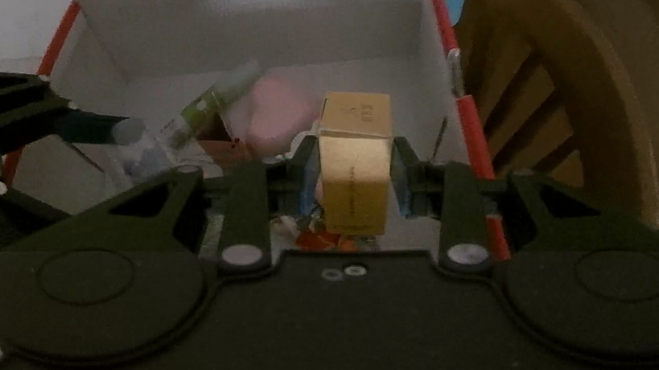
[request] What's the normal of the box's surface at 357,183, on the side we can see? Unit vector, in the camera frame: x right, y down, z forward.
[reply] x=-0.10, y=0.69, z=-0.71
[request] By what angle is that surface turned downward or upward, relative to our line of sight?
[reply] 44° down
